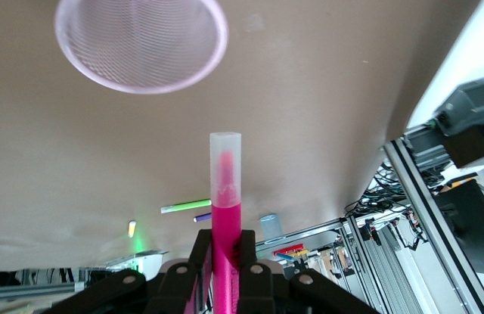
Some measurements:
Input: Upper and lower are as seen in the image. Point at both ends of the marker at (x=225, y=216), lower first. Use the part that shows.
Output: (x=224, y=313) and (x=227, y=132)
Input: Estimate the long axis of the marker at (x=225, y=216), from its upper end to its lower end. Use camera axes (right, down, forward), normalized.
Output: (-0.02, 0.99, 0.10)
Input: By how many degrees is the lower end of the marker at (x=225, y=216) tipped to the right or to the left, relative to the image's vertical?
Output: Left by 1 deg
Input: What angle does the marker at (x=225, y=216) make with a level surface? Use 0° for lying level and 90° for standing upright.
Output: 57 deg
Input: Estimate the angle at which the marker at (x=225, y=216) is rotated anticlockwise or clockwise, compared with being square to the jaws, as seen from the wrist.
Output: Clockwise by 2 deg
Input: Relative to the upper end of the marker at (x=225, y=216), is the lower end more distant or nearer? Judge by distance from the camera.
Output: More distant
